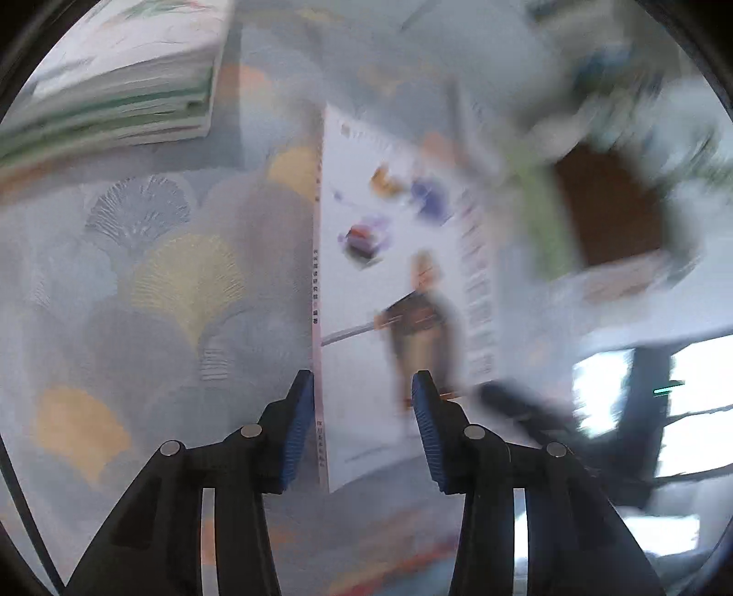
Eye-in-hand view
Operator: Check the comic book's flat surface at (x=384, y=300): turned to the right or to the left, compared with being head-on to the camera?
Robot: Right
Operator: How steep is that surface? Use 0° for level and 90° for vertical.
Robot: 1 degree
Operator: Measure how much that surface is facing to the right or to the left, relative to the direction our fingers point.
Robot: Right by 36 degrees
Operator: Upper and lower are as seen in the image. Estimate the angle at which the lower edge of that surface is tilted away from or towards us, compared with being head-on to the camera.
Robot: Towards by 12 degrees
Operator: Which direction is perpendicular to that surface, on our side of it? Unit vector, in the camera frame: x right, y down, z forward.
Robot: [0.57, -0.17, -0.80]
